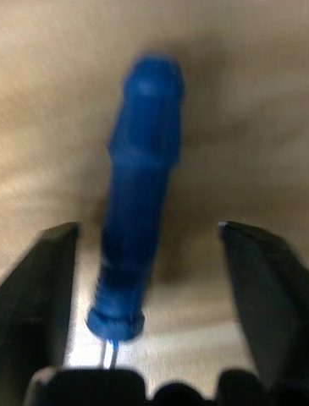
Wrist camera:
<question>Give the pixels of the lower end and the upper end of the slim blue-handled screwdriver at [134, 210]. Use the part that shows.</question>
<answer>[109, 368] and [158, 54]</answer>
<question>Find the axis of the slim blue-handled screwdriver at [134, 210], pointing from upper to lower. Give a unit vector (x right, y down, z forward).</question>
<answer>[-0.16, 0.98, 0.09]</answer>
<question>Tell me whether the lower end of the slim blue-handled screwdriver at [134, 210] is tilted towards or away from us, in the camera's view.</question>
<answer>Away</answer>
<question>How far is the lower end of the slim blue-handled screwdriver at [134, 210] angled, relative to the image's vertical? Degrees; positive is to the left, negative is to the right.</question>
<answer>9</answer>
